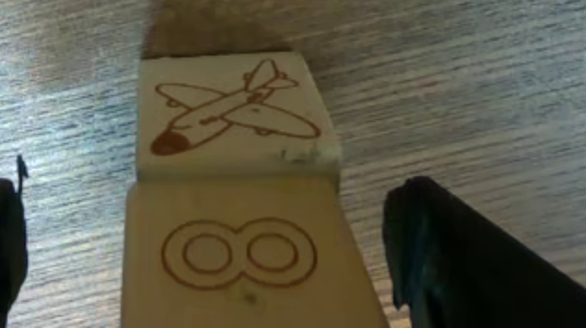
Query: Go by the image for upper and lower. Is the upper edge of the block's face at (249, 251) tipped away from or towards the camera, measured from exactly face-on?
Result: Away
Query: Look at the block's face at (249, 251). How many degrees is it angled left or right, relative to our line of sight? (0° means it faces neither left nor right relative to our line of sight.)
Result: 3 degrees right
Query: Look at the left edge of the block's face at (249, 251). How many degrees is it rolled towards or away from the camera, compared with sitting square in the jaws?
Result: 0 degrees
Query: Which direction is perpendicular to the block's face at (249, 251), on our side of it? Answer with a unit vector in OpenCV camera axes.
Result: x=0.08, y=-0.75, z=-0.66
